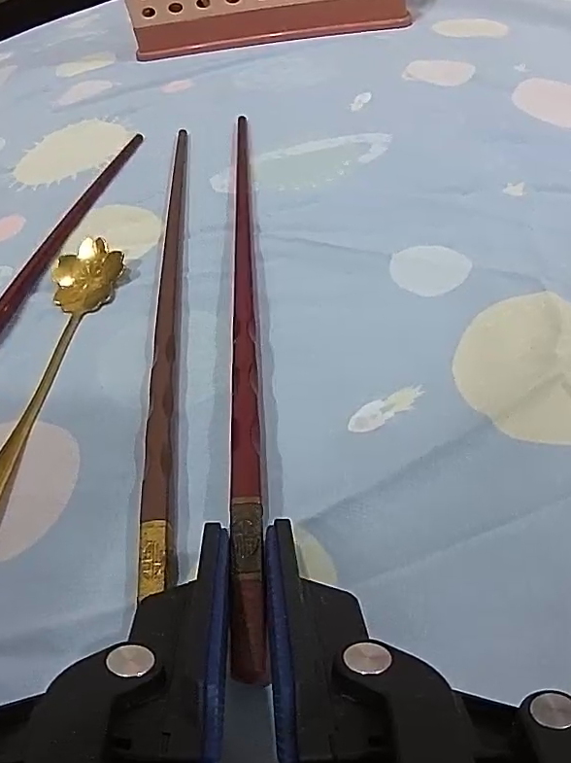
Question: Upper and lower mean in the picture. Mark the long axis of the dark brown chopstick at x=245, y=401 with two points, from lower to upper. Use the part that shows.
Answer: x=248, y=684 and x=242, y=117

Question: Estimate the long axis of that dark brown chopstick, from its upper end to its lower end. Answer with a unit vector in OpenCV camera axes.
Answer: (0.05, 0.74, -0.67)

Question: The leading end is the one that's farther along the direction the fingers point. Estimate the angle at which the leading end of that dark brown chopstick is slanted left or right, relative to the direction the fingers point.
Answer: left by 1 deg

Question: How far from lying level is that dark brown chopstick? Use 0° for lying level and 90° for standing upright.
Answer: 2 deg

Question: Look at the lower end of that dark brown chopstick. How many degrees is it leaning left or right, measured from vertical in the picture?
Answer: right by 1 deg

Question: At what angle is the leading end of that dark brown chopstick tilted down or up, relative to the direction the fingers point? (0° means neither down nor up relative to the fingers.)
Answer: up by 34 deg

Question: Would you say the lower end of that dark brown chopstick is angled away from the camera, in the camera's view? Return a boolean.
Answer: false

